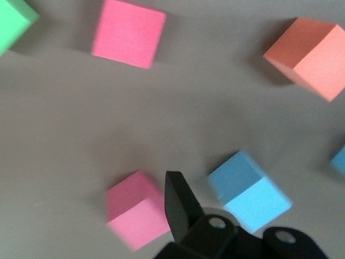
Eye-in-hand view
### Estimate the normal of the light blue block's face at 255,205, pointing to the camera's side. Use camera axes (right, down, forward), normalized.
[0.15, 0.46, -0.88]

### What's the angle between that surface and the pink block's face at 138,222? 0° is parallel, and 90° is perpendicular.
3°.

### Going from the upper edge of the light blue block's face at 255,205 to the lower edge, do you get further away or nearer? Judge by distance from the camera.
Further away.

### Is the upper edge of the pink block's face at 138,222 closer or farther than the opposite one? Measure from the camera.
Closer.

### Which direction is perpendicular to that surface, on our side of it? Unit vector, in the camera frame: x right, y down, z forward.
[0.20, 0.45, -0.87]

